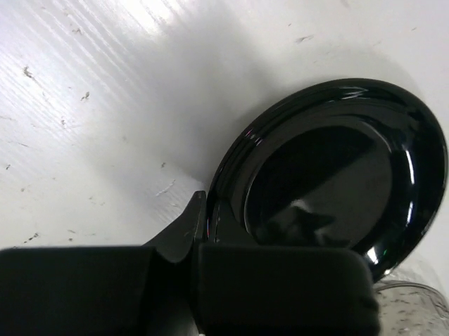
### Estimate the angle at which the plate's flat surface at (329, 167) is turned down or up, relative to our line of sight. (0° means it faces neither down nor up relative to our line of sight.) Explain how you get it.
Normal (right, down, forward): x=0.15, y=0.38, z=-0.91
Result: 26° down

